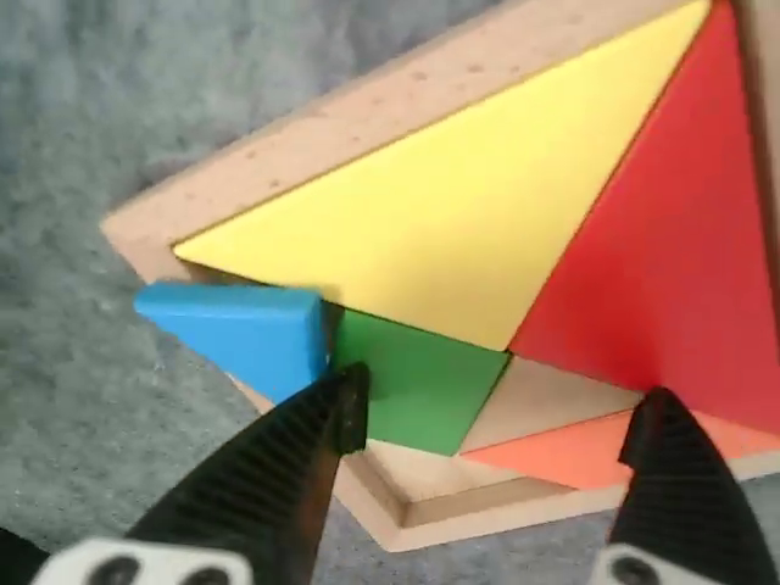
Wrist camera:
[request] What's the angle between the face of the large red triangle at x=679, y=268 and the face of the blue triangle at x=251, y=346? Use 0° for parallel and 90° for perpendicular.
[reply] 11 degrees
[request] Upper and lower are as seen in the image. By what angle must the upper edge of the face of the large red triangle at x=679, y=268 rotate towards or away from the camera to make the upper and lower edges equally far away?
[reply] turn it away from the camera by 39 degrees
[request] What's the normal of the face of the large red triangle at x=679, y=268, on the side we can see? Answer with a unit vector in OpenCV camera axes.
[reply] [-0.05, 0.63, -0.77]
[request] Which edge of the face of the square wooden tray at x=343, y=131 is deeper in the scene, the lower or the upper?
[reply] the lower edge
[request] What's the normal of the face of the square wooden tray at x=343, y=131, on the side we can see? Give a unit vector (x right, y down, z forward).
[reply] [-0.06, 0.62, -0.79]
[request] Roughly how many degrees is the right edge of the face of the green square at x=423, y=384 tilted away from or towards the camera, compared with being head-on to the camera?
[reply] towards the camera by 3 degrees
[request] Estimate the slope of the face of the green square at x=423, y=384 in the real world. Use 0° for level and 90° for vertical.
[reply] 3 degrees
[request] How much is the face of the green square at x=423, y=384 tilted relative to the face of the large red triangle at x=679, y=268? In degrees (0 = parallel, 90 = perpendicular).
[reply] 2 degrees
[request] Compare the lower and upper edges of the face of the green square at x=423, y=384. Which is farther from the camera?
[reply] the lower edge
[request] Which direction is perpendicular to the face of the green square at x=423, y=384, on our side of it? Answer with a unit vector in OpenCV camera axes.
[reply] [-0.08, 0.62, -0.78]
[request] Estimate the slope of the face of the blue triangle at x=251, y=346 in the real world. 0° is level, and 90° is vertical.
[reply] 13 degrees
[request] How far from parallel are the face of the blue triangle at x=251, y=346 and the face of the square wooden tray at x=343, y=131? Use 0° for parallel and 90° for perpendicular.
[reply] 12 degrees
